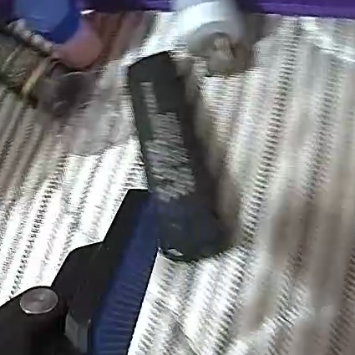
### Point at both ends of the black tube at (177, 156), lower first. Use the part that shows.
(204, 259) and (154, 53)

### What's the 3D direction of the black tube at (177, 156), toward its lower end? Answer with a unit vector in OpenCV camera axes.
(0.20, 0.85, -0.48)

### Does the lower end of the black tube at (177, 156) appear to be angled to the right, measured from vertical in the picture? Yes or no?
yes

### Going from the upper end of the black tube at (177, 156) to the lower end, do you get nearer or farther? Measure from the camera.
nearer

